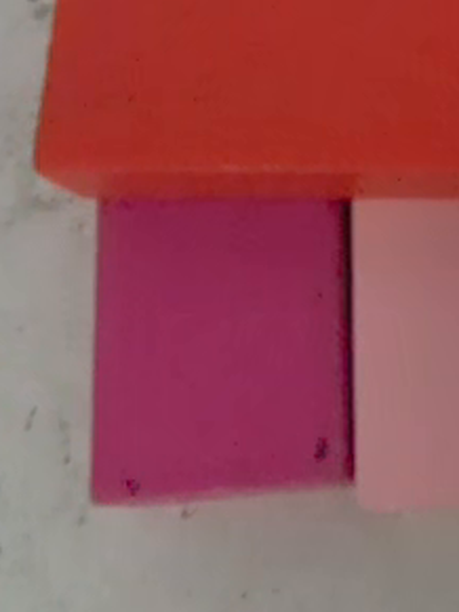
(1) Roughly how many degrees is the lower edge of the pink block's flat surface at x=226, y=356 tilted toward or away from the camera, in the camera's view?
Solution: 6° toward the camera
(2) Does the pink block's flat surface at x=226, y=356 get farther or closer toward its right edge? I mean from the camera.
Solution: Closer
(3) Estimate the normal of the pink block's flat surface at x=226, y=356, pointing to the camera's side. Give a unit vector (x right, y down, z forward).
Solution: [-0.31, -0.14, -0.94]
